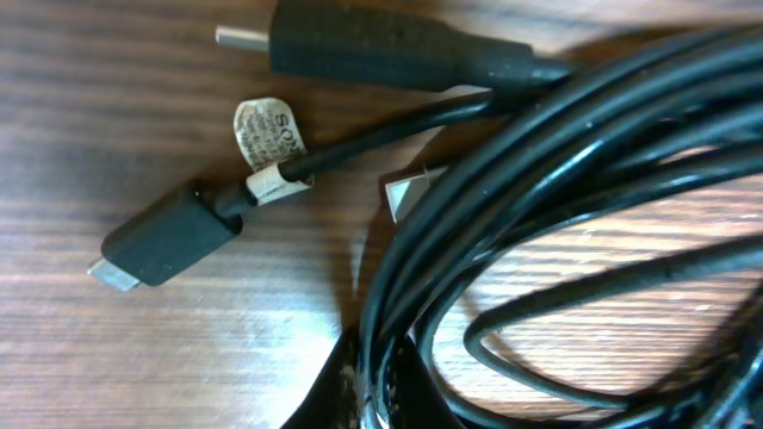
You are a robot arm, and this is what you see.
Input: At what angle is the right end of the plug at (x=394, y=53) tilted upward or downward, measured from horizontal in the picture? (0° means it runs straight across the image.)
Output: 6 degrees downward
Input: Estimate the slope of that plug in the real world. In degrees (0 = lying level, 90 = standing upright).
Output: 2 degrees
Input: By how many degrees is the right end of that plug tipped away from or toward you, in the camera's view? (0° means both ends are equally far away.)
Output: 4 degrees away from me
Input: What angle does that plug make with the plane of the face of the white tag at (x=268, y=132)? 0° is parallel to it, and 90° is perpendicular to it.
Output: 2 degrees
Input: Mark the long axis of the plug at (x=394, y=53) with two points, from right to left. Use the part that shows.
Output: (x=570, y=71) and (x=216, y=36)
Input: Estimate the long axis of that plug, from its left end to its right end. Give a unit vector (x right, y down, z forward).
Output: (1.00, 0.07, 0.06)
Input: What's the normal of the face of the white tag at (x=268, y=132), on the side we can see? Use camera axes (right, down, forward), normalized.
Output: (0.05, 0.58, -0.81)
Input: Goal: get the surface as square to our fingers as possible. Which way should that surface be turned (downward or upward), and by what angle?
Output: Turn it 9 degrees upward
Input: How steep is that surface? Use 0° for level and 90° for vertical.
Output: 0 degrees
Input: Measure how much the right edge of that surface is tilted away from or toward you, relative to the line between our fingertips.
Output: 3 degrees away from me
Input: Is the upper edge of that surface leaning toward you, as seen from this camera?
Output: Yes
